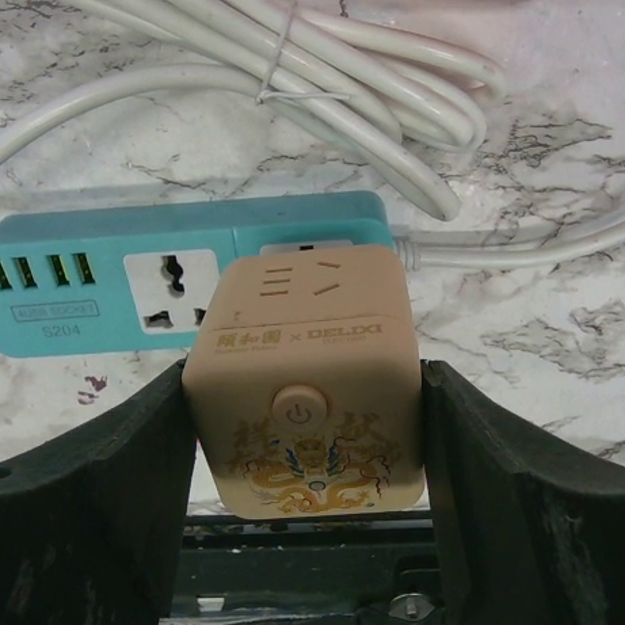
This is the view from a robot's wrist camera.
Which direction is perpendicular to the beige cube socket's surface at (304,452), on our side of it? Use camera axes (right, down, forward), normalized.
x=-0.05, y=0.48, z=-0.88
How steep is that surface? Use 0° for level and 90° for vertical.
2°.
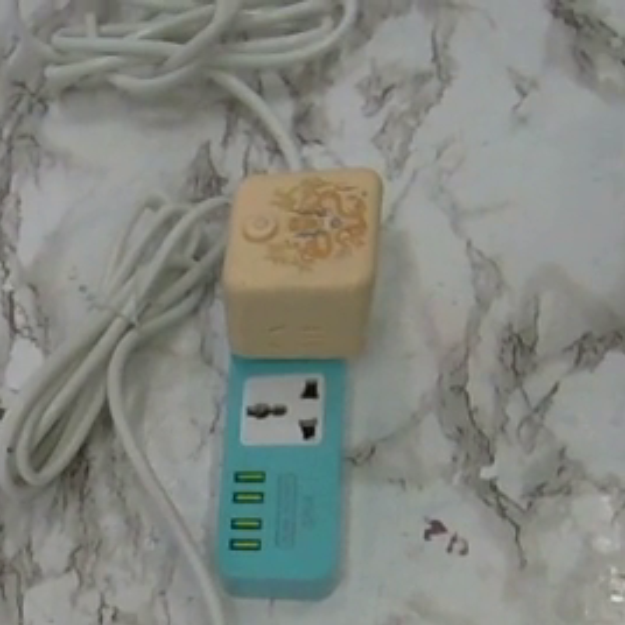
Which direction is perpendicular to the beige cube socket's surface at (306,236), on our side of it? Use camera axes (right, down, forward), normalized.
x=-0.01, y=-0.52, z=-0.85
